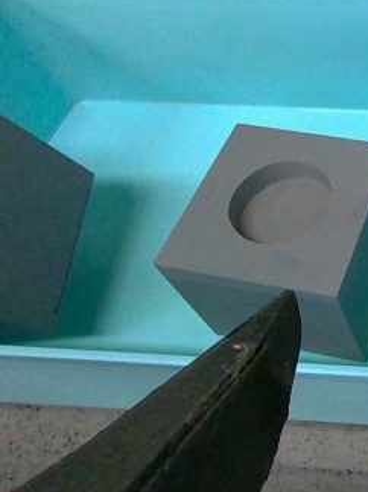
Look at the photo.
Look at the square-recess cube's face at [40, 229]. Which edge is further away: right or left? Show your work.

Normal (right, down, forward): [0.87, -0.10, -0.48]
Result: the right edge

